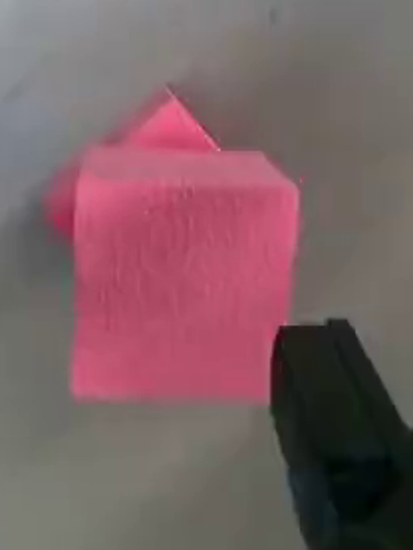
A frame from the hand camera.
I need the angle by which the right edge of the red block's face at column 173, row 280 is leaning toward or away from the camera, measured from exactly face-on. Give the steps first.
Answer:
Normal (right, down, forward): x=0.10, y=0.32, z=-0.94
Result: Away from the camera by 4°
